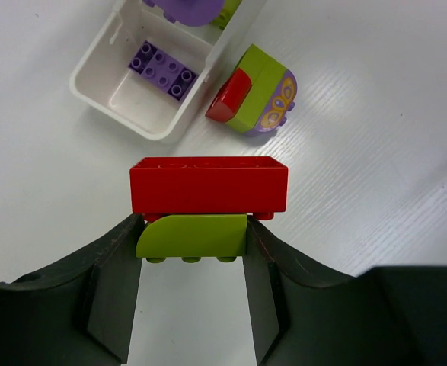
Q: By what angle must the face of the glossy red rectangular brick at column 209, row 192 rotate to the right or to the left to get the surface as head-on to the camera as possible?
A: turn it 2 degrees left
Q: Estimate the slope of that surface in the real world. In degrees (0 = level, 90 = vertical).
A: 17 degrees
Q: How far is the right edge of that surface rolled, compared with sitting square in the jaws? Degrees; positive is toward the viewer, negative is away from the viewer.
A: -1
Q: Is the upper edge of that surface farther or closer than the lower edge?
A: closer
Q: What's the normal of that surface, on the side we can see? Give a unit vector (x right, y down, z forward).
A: (0.08, 0.17, -0.98)
